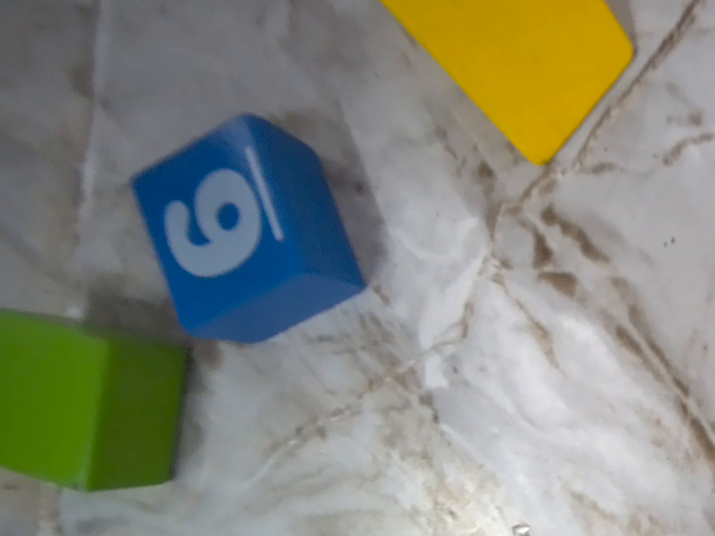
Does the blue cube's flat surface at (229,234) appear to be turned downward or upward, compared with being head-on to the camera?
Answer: upward
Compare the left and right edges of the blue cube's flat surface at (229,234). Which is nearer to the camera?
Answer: the right edge
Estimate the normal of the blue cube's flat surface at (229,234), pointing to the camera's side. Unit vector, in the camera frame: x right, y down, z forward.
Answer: (-0.64, -0.20, -0.74)
